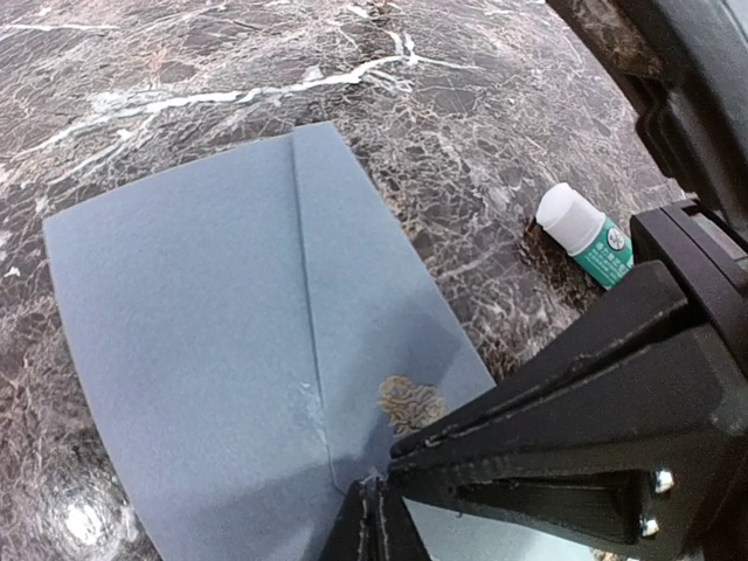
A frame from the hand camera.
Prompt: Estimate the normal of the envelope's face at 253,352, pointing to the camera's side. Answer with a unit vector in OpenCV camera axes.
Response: (0.28, -0.40, -0.87)

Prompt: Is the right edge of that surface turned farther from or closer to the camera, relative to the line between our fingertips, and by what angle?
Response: 16° farther from the camera

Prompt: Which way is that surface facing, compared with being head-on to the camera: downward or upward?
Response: upward

